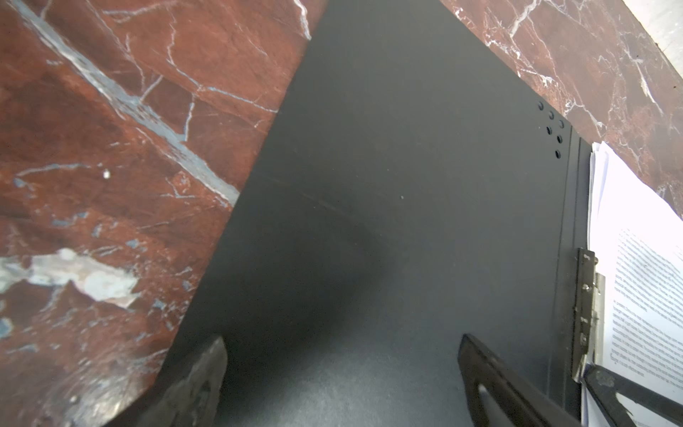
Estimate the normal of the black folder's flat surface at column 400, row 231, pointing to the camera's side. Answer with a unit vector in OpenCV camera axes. (0.38, -0.13, -0.92)
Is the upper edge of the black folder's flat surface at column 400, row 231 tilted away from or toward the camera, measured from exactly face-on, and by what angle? 5 deg away from the camera
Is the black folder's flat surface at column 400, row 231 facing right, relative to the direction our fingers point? yes
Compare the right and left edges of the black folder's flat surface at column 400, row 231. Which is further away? the right edge
